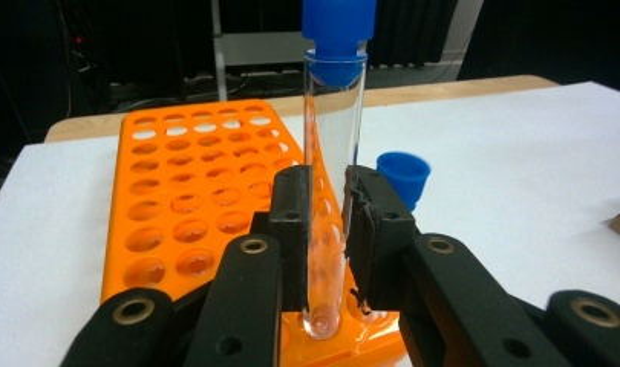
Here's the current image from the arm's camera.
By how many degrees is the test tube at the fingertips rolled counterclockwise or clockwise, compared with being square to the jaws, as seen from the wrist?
0 degrees.
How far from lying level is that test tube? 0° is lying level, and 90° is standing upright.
78 degrees.
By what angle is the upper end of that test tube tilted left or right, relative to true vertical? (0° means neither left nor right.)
5 degrees left.
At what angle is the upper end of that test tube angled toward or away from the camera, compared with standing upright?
11 degrees away from the camera.
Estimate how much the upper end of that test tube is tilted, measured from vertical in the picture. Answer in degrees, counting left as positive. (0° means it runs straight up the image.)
-3
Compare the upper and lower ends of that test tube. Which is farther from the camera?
The lower end.
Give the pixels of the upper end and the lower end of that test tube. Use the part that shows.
338,51 and 322,339
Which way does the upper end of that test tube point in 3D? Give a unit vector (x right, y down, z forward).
[0.02, -0.90, -0.43]
